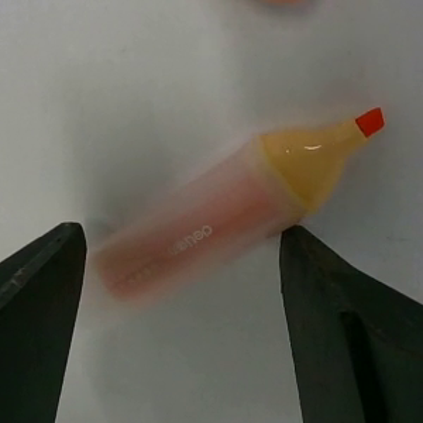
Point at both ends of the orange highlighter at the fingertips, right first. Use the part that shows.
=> (383, 114) and (104, 287)
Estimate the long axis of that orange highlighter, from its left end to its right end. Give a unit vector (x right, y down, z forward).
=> [0.78, -0.49, -0.38]
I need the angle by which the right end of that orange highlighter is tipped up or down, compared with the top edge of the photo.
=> up by 32°
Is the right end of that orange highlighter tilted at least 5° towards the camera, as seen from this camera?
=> yep
